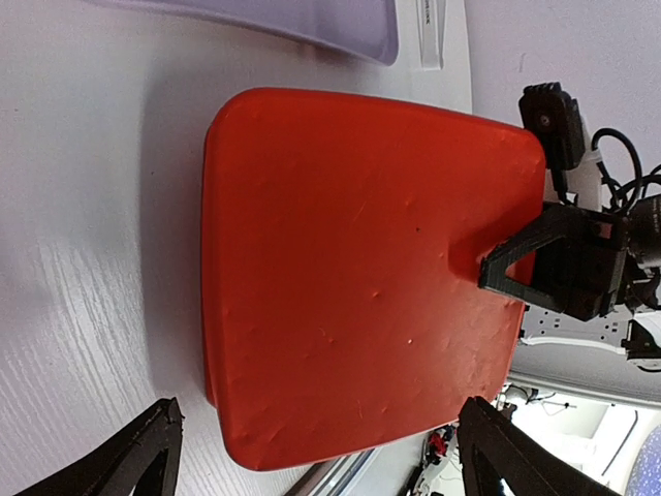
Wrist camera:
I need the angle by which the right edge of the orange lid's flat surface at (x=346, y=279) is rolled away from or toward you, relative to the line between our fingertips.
Away by 19 degrees.
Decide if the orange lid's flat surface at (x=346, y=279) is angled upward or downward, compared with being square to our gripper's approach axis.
Up.
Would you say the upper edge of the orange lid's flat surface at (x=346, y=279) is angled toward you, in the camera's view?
Yes.
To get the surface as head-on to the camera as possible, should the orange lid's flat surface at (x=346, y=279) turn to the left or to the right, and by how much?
Turn it left by 23 degrees.
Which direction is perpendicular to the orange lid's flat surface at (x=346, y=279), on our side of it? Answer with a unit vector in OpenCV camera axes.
[0.34, 0.18, -0.92]
